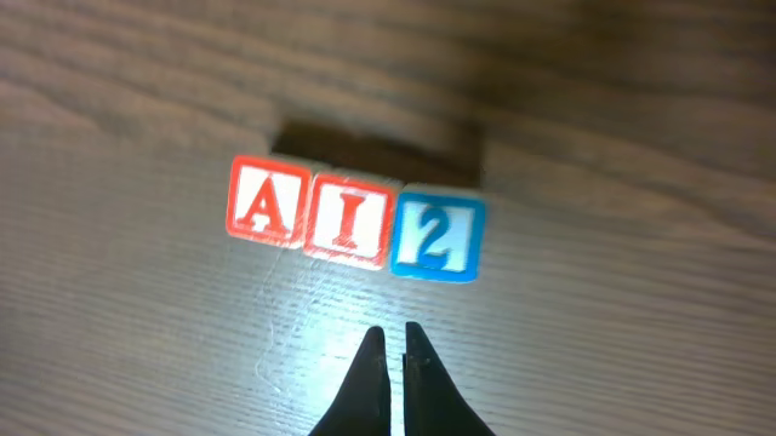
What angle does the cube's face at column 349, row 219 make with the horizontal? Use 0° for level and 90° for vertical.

1 degree

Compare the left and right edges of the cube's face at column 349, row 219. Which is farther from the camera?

The left edge

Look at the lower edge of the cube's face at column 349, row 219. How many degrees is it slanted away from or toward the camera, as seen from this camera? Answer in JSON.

{"direction": "away", "degrees": 9}

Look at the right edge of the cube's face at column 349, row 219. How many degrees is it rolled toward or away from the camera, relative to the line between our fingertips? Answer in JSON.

{"direction": "toward", "degrees": 7}

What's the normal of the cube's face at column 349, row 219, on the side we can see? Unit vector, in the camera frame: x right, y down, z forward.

[-0.12, 0.15, -0.98]

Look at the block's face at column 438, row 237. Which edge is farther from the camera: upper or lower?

The lower edge

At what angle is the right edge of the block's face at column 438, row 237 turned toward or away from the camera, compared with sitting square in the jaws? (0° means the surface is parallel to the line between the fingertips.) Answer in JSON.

{"direction": "toward", "degrees": 6}

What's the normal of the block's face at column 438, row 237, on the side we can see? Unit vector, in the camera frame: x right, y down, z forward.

[-0.10, 0.14, -0.99]

